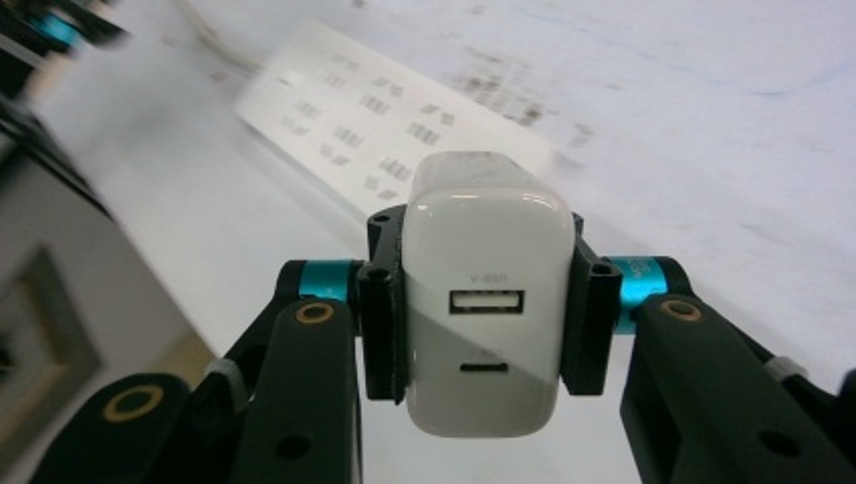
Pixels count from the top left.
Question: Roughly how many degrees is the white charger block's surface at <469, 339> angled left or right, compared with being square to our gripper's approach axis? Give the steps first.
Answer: Normal (right, down, forward): (0.00, 0.28, -0.96)
Fingers: (-0.01, -0.31, 0.95)
Result: 0°

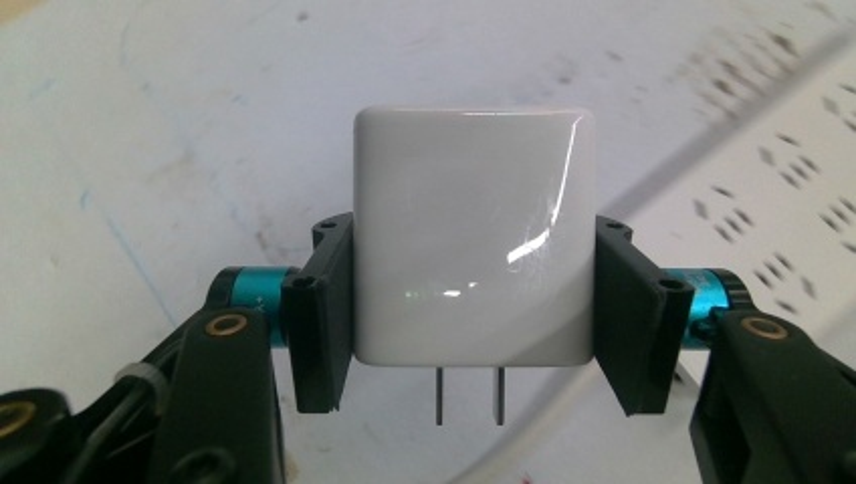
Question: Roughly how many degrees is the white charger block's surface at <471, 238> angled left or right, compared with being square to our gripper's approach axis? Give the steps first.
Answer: Normal (right, down, forward): (0.00, 0.03, -1.00)
Fingers: (0.00, -0.30, 0.95)
Result: 0°

